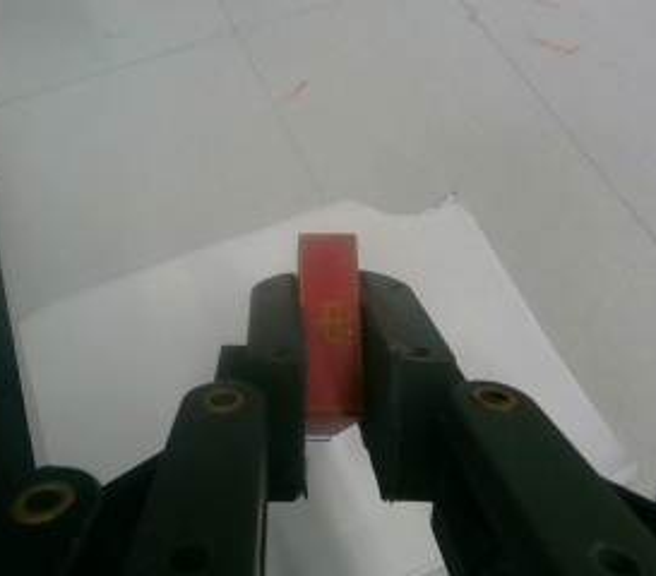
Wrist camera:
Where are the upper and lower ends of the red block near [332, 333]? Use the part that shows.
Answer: [330, 235] and [335, 435]
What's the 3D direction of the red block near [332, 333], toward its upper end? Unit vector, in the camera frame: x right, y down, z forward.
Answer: (-0.02, -0.92, 0.40)
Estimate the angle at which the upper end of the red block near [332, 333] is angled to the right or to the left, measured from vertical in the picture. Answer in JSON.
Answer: {"direction": "left", "degrees": 1}
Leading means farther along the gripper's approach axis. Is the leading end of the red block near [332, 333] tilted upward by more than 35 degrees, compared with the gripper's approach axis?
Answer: yes
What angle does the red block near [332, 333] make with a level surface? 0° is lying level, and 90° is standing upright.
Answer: 1 degree
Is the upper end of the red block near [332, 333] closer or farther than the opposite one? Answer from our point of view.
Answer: farther
